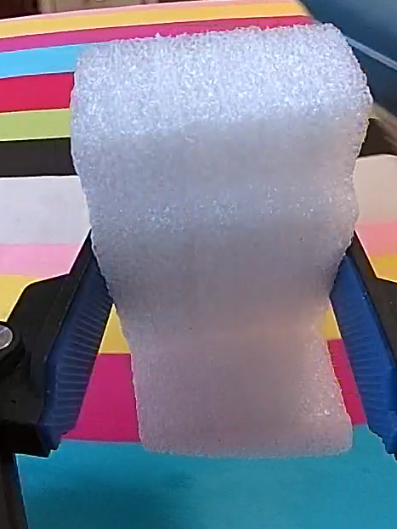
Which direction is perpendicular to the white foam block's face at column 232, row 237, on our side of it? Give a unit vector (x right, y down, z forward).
x=-0.05, y=0.61, z=-0.79
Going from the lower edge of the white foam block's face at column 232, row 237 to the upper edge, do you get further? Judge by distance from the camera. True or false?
False.
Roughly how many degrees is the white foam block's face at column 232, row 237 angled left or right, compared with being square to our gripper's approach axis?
Left by 1 deg.
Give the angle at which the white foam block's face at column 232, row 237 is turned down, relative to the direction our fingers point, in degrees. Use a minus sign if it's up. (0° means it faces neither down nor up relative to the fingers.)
6
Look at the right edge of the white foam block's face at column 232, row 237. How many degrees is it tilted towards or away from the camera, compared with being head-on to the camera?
0 deg.
